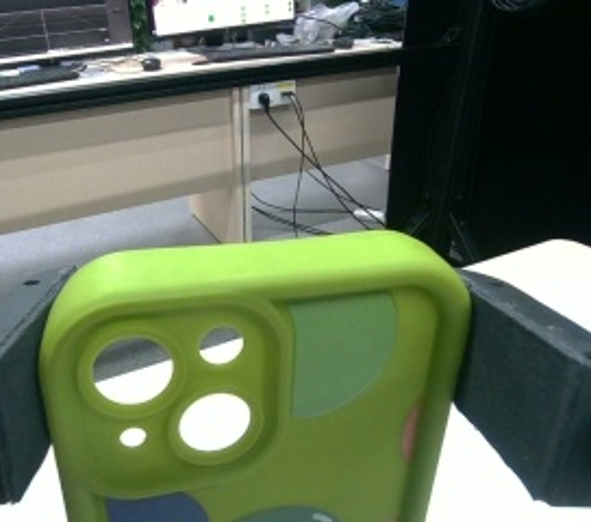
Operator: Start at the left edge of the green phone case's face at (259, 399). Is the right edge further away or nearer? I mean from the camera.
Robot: Further away
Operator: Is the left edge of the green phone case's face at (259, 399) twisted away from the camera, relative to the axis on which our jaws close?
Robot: No
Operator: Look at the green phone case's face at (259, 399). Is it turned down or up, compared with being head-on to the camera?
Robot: Down
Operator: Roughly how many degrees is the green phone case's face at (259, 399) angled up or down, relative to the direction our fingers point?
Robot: Down by 1 degree
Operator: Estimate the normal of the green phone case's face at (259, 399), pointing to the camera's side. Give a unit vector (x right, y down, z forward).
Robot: x=0.30, y=0.31, z=-0.90
